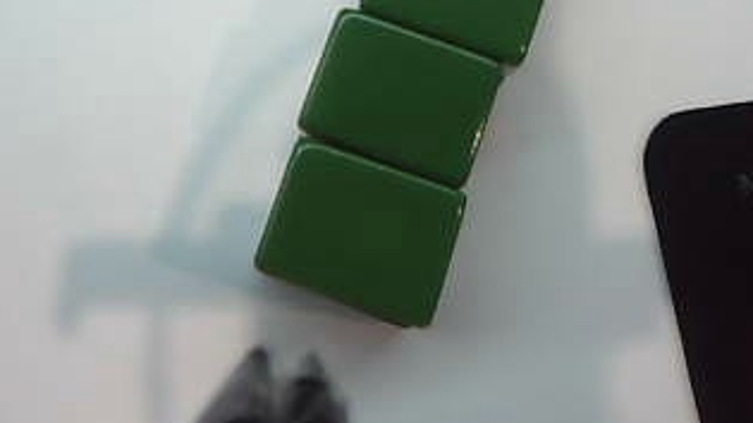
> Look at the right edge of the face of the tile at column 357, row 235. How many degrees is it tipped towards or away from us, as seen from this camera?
0 degrees
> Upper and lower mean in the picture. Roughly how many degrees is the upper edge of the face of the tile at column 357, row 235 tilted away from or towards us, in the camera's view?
Away from us by 1 degree
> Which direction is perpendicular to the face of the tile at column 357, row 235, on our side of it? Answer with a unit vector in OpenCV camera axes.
[0.02, -0.04, -1.00]
